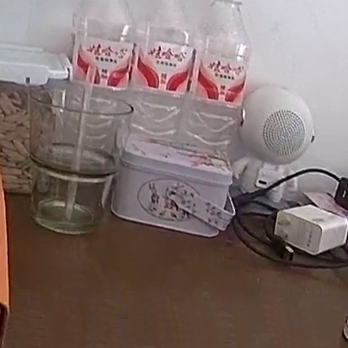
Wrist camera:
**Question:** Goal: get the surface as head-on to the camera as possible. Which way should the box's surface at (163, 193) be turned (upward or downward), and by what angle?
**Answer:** turn it 16 degrees up

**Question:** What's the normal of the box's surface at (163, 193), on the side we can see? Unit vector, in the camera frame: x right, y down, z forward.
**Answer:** [0.02, 0.25, -0.97]

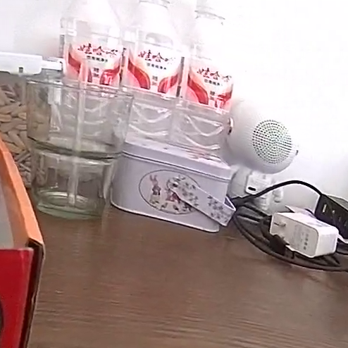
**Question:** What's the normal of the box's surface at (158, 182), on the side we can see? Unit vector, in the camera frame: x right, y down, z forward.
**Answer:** [0.14, 0.19, -0.97]

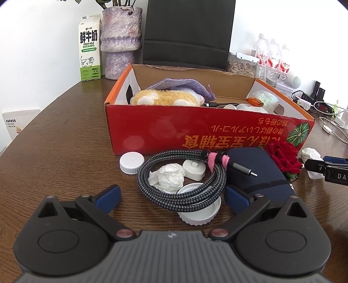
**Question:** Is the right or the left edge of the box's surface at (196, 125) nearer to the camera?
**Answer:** left

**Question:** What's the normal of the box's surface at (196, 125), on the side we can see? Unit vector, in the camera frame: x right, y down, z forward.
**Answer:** [0.11, 0.64, -0.76]

